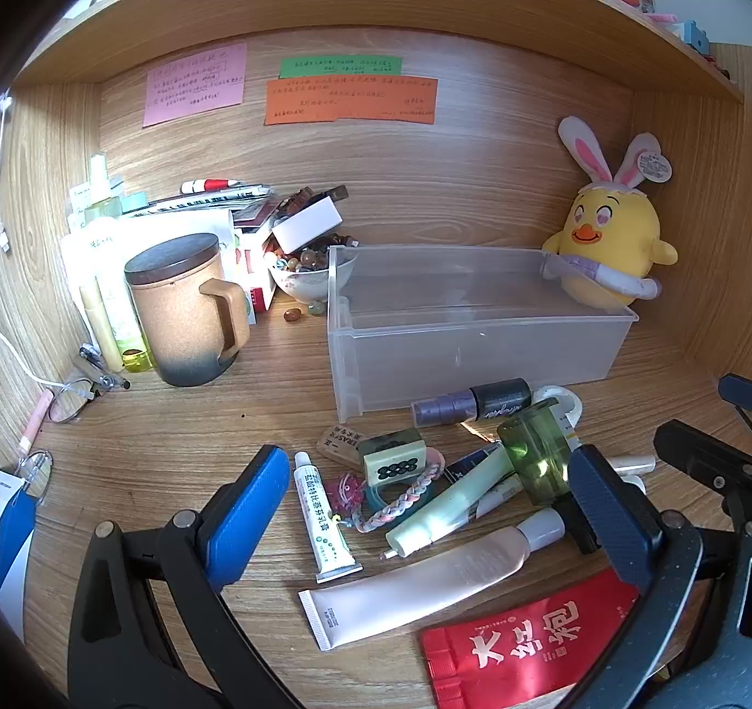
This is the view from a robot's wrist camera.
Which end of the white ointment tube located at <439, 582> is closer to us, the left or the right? The left end.
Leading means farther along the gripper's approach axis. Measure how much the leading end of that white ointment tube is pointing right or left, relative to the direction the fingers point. 68 degrees right.
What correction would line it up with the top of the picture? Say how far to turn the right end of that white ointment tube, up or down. Turn it 22 degrees down.
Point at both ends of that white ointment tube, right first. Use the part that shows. <561, 518> and <308, 623>
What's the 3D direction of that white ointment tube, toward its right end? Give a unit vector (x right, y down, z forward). (0.95, -0.25, 0.18)
